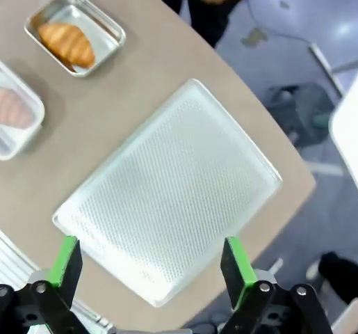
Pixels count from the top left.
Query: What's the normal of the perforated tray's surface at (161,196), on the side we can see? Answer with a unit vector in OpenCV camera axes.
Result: x=0.22, y=0.07, z=-0.97
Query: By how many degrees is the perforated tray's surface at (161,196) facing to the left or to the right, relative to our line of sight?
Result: right by 9 deg
